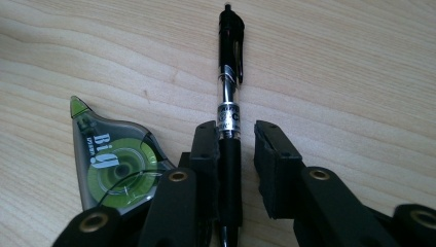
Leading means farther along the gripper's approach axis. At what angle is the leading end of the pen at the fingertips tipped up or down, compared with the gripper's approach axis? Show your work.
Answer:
Ends: upper <228, 4>; lower <230, 246>
Axis, lower to upper (right, down, forward): (0.01, -0.92, 0.38)
Fingers: (-0.01, -0.29, 0.96)
Result: up by 50°
